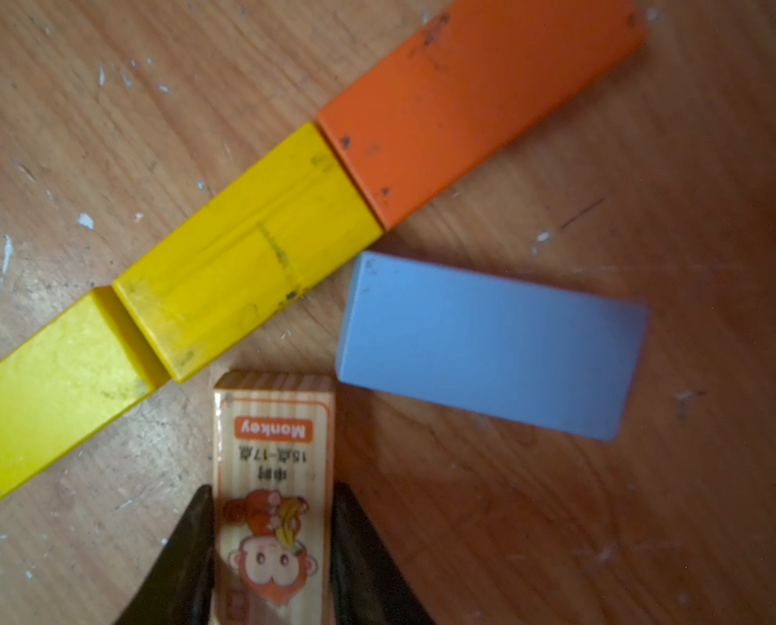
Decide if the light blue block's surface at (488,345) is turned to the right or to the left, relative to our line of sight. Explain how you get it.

Normal (right, down, forward): (0.19, 0.11, -0.97)
Result: right

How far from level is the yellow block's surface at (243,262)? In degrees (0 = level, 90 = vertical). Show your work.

Normal (right, down, forward): (0.23, 0.14, -0.96)
Up: (0.20, 0.11, -0.97)
Result: 2°

